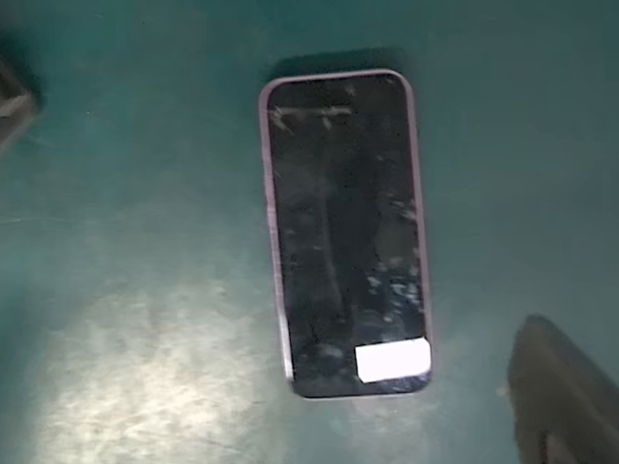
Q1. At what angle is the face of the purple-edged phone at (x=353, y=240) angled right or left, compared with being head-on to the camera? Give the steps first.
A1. Normal (right, down, forward): x=0.05, y=0.34, z=-0.94
Result: right by 7 deg

